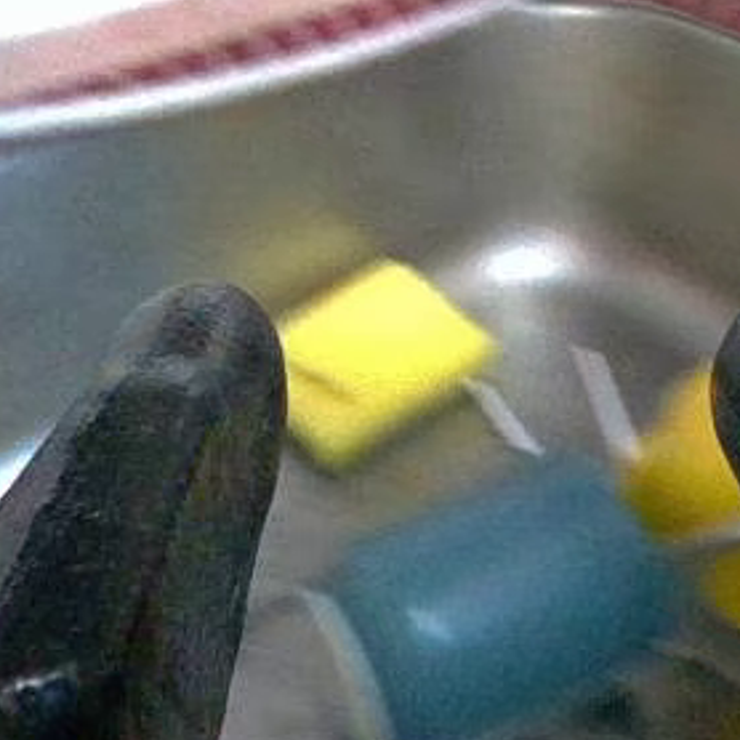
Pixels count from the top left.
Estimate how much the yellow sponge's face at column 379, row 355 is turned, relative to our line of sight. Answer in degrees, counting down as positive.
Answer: -35
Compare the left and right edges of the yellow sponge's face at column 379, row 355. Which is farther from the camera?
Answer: the right edge
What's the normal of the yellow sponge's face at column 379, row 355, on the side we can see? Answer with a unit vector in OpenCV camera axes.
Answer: (0.11, -0.56, -0.82)
